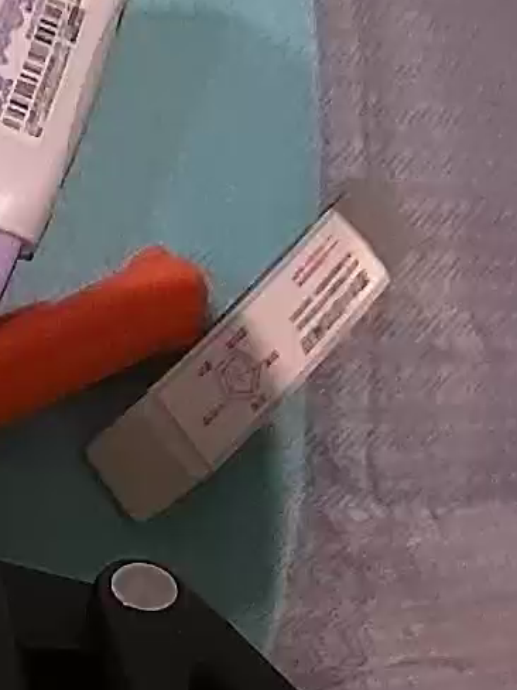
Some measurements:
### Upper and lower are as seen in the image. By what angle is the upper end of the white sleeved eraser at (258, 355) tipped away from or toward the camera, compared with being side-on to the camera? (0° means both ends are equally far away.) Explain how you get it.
Ends: upper (391, 206); lower (110, 490)
Axis, lower to upper (right, down, forward): (0.67, -0.62, 0.41)
Result: 25 deg away from the camera

